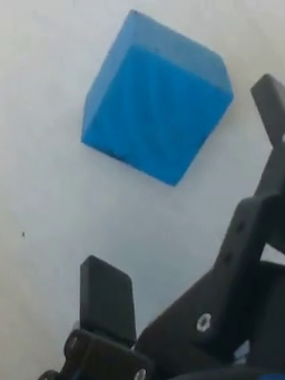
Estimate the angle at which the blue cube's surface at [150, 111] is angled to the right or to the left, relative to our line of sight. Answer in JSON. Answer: {"direction": "right", "degrees": 3}
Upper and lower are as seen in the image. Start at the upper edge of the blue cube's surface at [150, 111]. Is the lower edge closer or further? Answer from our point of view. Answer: Further.
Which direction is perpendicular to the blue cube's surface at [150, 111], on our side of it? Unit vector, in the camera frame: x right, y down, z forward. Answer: [0.04, 0.47, -0.88]
